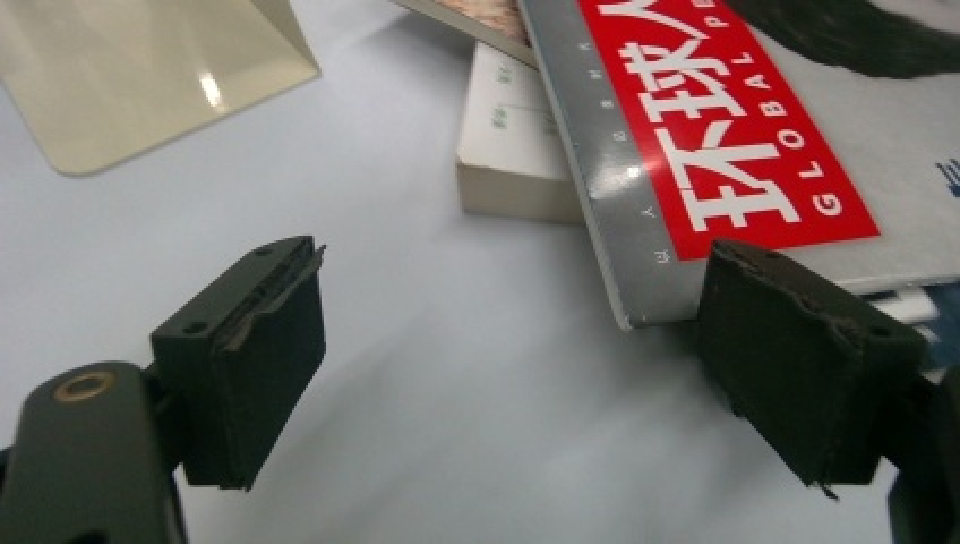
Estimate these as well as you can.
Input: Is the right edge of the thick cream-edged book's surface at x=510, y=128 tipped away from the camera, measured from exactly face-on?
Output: Yes.
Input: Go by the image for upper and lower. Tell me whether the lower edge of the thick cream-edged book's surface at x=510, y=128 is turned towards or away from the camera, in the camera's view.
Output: Towards.
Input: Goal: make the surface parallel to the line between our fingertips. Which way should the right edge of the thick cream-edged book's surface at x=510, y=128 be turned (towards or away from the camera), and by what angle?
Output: Turn it towards the camera by 5°.
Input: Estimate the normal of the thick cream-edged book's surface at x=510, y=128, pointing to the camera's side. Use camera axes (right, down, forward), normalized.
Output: x=0.09, y=-0.52, z=-0.85
